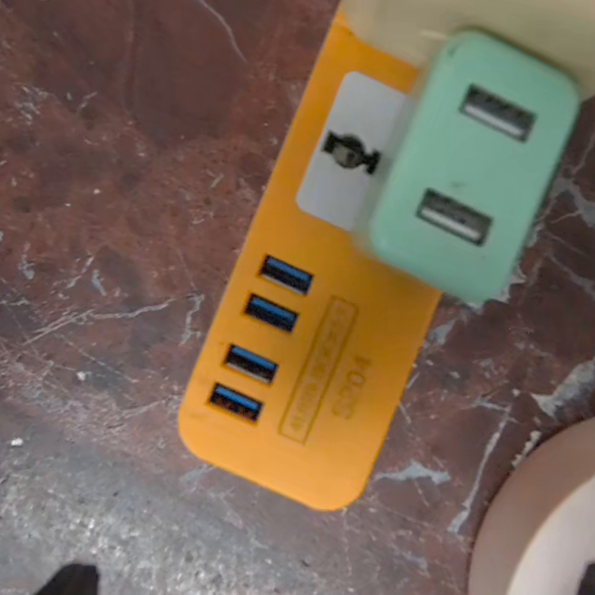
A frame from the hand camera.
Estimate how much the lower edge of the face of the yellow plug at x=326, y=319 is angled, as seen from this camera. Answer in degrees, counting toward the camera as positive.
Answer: -7
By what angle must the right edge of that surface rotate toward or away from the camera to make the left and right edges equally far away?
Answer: 0°
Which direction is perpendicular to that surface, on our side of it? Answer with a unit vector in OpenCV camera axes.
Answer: (-0.05, 0.09, -0.99)
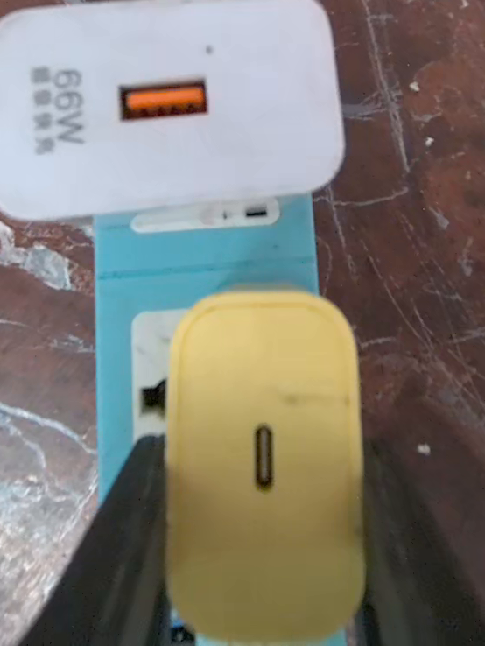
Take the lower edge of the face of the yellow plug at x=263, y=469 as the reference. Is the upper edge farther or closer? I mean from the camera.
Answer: closer
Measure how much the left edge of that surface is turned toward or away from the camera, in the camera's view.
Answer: 2° away
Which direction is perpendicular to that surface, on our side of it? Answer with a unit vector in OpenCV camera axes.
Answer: (-0.06, 0.10, -0.99)
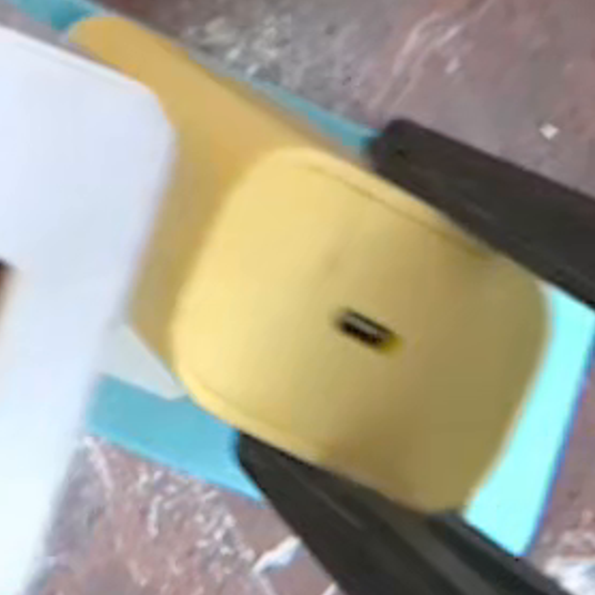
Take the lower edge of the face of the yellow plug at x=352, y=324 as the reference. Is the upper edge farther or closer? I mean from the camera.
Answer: closer
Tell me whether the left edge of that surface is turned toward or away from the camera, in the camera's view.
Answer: toward
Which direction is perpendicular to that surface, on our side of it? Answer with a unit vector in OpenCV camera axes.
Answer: (0.52, 0.43, -0.74)
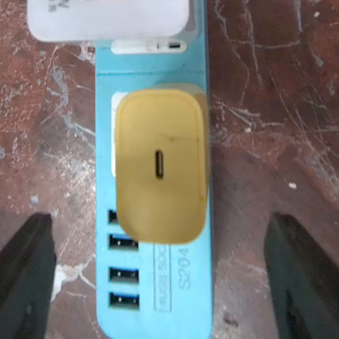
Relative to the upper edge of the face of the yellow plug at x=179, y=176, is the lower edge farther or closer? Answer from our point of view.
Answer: farther
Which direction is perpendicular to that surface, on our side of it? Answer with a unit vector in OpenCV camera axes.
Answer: (-0.16, 0.25, -0.95)
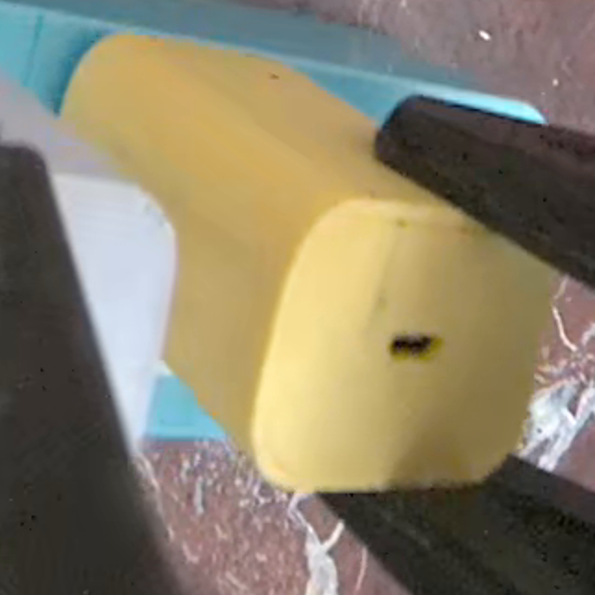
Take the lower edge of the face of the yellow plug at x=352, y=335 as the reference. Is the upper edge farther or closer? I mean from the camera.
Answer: closer
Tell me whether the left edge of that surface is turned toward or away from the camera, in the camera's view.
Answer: toward
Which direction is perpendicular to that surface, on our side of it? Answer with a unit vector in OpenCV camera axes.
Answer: (0.61, 0.49, -0.62)
